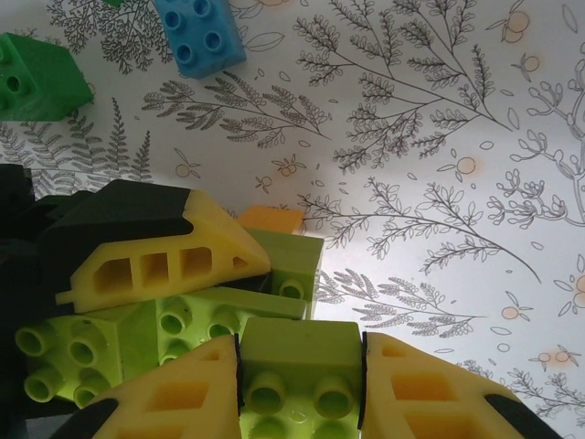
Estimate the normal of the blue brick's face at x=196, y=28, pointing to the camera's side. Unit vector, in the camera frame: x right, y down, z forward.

(-0.15, 0.27, -0.95)

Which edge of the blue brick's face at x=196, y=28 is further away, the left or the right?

Left.

